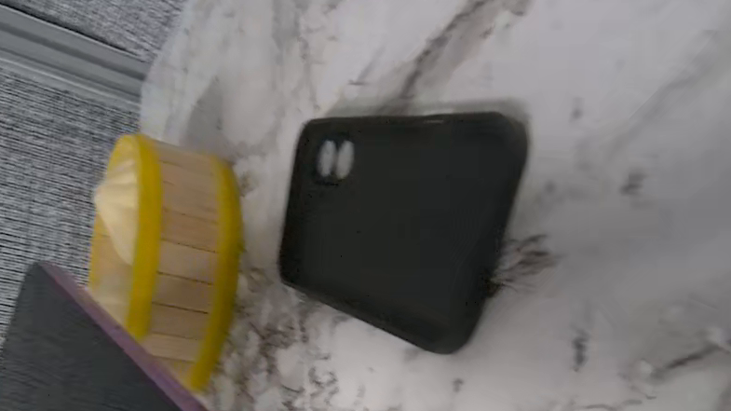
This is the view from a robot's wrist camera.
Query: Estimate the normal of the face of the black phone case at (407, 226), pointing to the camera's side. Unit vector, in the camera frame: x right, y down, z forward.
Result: (-0.83, -0.24, -0.51)
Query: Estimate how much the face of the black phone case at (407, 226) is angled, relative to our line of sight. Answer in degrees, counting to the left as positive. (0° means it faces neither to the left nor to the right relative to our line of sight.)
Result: 55
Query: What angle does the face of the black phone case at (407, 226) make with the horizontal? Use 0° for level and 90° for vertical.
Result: 0°.
